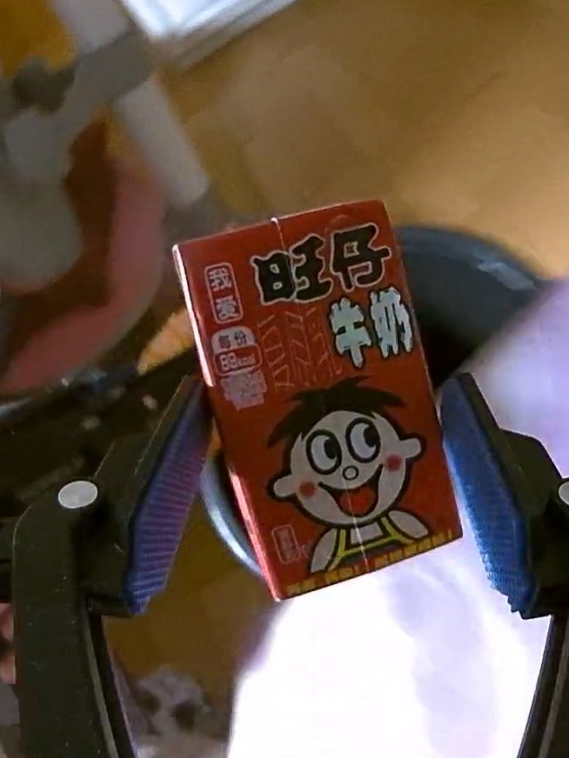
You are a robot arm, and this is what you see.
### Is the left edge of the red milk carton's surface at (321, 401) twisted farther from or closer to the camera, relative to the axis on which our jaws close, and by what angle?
closer by 10°

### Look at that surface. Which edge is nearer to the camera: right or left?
left

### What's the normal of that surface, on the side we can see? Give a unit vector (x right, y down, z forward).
x=0.11, y=0.02, z=-0.99

